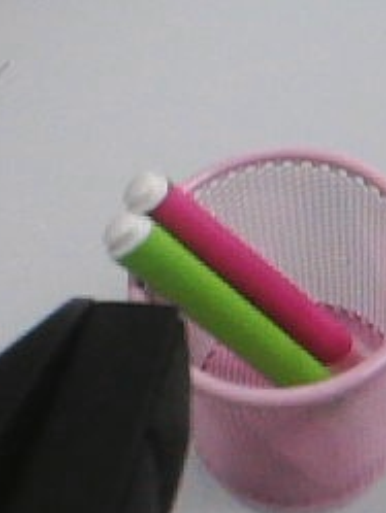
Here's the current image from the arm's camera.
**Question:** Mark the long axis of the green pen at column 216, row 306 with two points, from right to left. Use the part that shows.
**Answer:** column 319, row 389 and column 112, row 224

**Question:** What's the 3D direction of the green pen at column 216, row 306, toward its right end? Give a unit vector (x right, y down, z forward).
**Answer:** (0.68, 0.57, 0.46)

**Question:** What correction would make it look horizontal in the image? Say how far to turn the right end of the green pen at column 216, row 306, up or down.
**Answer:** Turn it 39 degrees up.

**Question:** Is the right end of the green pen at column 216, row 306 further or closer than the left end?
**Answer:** Further.

